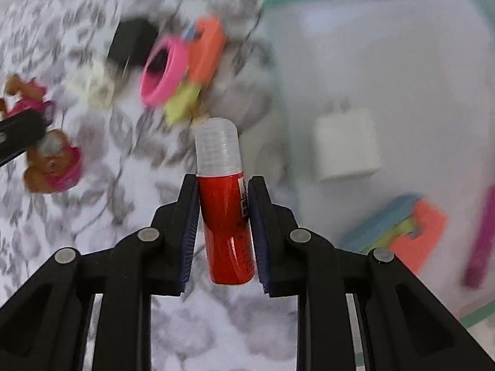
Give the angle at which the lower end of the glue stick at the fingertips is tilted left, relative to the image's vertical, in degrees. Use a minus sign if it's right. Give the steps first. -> Ends: lower (233, 284); upper (215, 118)
Result: -6
